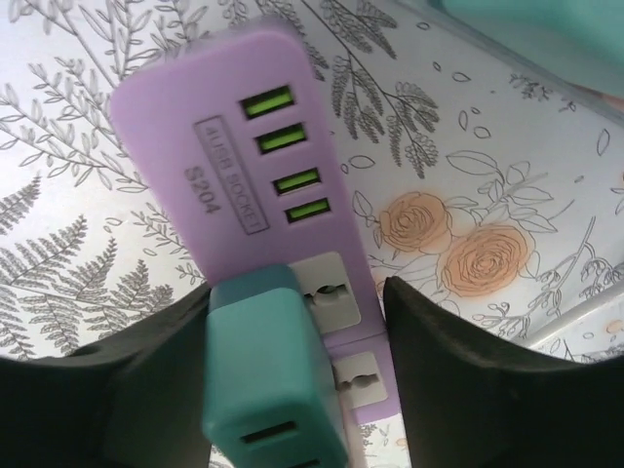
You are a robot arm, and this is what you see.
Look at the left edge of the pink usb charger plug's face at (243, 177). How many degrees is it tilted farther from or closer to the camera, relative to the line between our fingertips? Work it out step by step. Normal (right, down, forward): [0.09, 0.51, -0.85]
Line between the fingertips: [1.00, 0.00, -0.01]
Result: 5 deg closer
